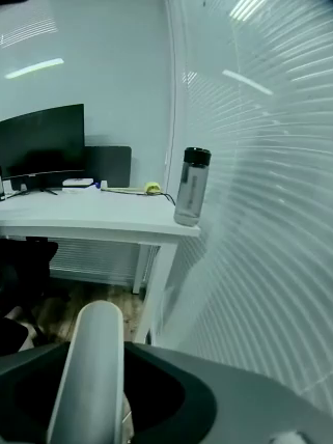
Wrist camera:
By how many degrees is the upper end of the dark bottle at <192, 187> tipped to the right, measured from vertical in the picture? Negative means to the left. 10
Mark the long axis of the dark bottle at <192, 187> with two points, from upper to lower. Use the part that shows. <197, 147> and <184, 225>
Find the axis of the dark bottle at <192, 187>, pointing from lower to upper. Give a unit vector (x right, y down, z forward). x=0.16, y=-0.94, z=-0.29
